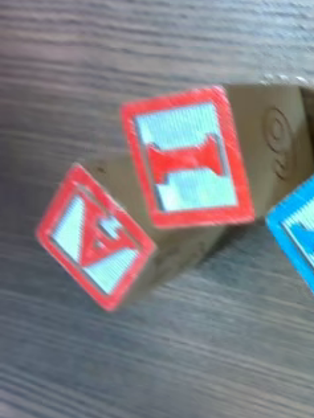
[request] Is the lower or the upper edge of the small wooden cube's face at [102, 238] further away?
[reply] the lower edge
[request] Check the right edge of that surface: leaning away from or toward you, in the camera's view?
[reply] toward me
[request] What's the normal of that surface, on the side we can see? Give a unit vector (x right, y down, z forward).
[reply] (-0.71, 0.26, -0.65)
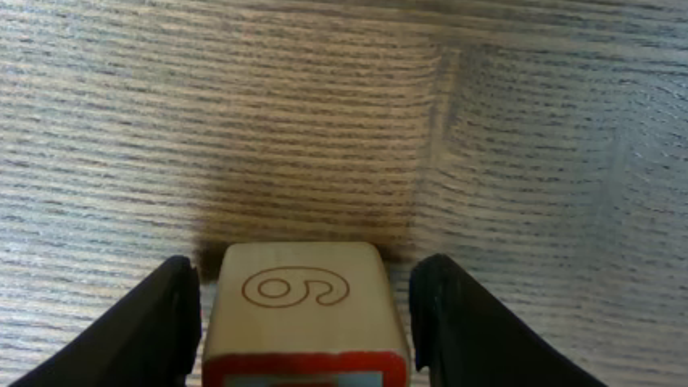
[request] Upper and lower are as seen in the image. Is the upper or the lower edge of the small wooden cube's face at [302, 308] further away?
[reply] the upper edge
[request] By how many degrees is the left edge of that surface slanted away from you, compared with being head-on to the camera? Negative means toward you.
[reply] -1
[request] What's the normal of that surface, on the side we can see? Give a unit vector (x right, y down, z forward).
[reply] (0.04, -0.89, -0.46)
